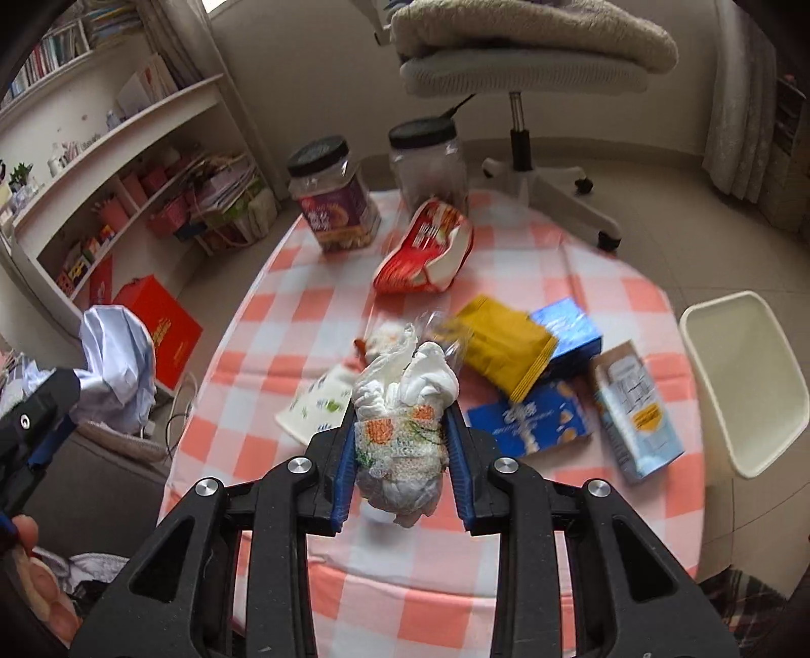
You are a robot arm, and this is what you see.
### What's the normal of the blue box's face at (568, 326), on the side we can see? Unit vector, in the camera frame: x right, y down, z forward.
x=-0.29, y=-0.64, z=-0.71

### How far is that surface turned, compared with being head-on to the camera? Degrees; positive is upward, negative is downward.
41

